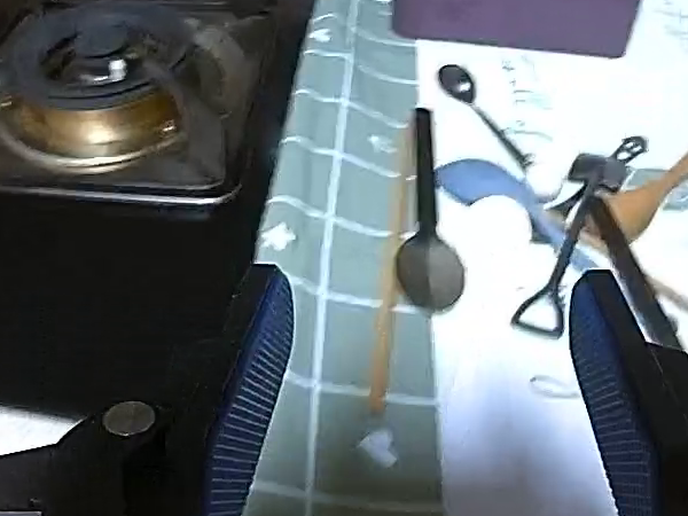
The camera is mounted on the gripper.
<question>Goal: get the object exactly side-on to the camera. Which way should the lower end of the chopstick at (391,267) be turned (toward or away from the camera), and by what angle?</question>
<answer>Turn it away from the camera by 46°</answer>
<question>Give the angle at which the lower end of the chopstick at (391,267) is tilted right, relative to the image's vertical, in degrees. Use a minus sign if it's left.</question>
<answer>-7</answer>
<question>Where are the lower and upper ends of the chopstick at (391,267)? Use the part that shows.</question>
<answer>(374,416) and (409,117)</answer>
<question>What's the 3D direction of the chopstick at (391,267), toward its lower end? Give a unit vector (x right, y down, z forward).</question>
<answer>x=-0.14, y=0.71, z=-0.69</answer>
